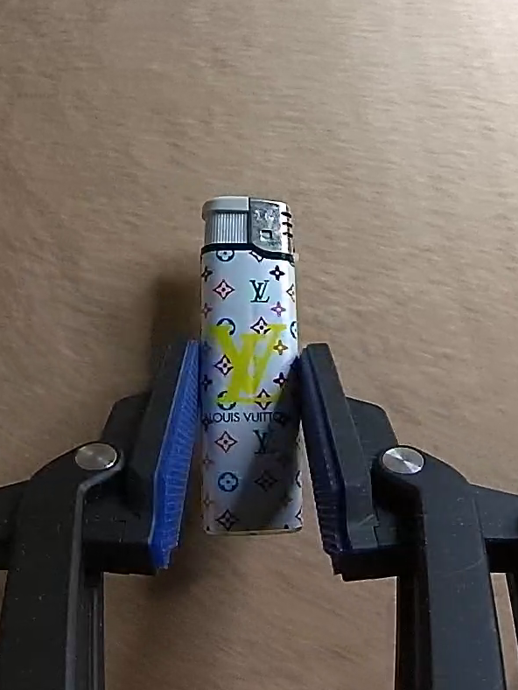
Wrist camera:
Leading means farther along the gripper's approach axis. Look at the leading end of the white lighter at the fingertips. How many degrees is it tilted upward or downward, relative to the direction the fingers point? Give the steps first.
Ends: upper (249, 196); lower (250, 534)
Axis, lower to upper (right, down, forward): x=-0.01, y=-0.98, z=0.17
Fingers: x=-0.03, y=-0.49, z=0.87
Result: 51 degrees upward
